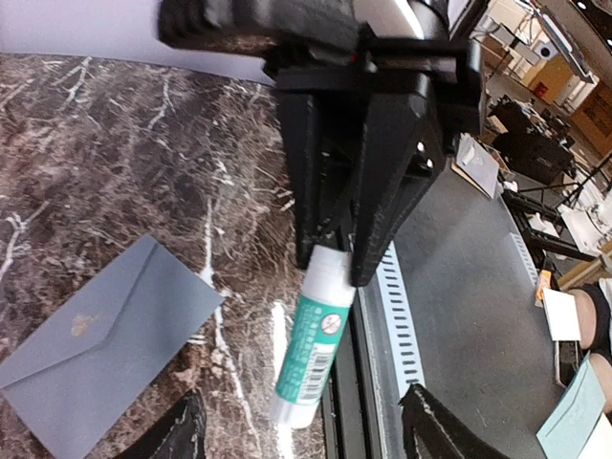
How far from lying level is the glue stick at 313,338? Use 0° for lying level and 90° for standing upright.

41°.

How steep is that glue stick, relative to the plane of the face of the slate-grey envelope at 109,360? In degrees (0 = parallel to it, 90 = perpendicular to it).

40°.

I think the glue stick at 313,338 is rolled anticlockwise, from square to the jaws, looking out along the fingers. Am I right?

No.

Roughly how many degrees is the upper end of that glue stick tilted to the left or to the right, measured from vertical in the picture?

17° right.

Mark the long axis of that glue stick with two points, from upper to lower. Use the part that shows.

339,250 and 286,426

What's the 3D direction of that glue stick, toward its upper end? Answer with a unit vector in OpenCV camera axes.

x=0.26, y=-0.97, z=0.00

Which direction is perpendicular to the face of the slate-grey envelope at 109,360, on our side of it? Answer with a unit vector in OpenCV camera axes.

x=0.35, y=-0.57, z=-0.74

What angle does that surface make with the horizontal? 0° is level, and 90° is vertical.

1°.

